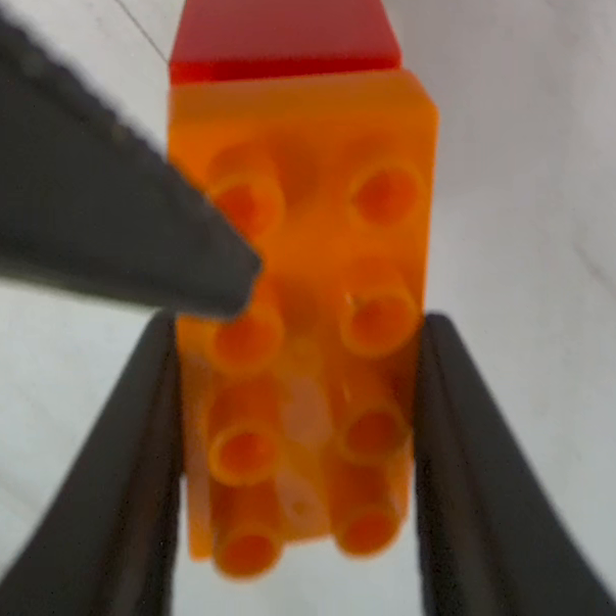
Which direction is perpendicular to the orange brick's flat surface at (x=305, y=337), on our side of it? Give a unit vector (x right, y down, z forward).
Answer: (0.09, 0.57, -0.82)
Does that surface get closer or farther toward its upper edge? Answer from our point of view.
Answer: closer
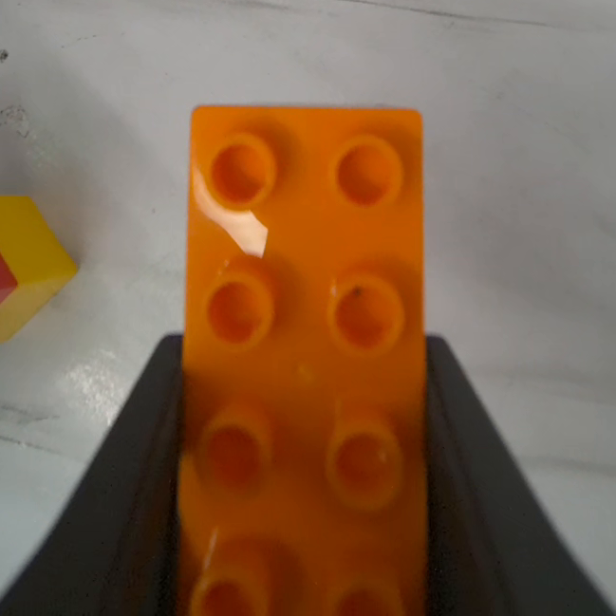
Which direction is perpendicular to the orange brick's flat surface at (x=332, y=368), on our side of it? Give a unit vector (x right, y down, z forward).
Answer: (0.01, 0.21, -0.98)
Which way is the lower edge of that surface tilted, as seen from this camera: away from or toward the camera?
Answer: away from the camera
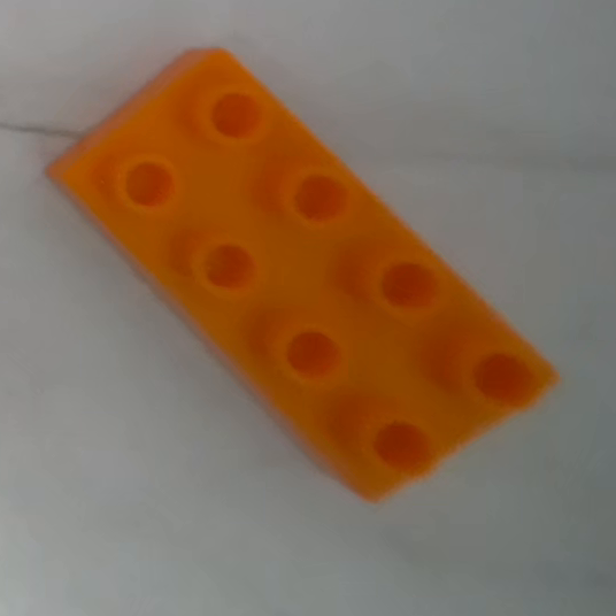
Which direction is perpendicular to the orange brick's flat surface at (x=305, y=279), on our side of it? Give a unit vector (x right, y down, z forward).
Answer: (0.50, 0.16, -0.85)
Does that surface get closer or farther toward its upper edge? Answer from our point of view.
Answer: closer
